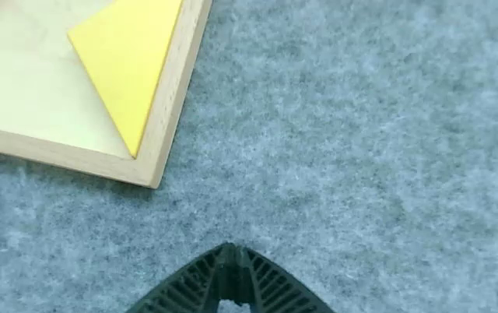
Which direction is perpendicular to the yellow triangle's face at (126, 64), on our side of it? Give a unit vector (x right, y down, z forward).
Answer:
(-0.15, -0.25, -0.96)
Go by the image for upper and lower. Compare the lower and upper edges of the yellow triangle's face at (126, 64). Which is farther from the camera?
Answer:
the upper edge
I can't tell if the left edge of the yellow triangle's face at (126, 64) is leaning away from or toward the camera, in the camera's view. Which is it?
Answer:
away from the camera
